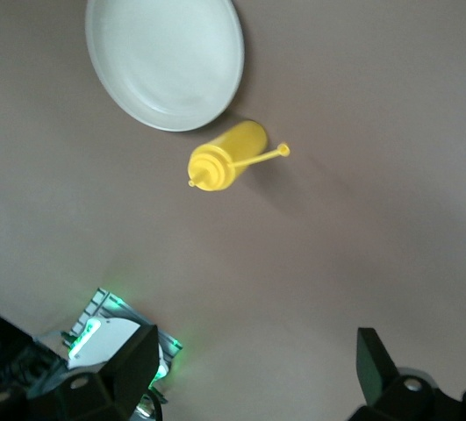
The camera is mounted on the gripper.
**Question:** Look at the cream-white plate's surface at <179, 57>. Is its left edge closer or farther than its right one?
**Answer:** Farther.

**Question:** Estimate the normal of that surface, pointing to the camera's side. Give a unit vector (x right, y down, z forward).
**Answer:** (-0.32, 0.42, -0.85)

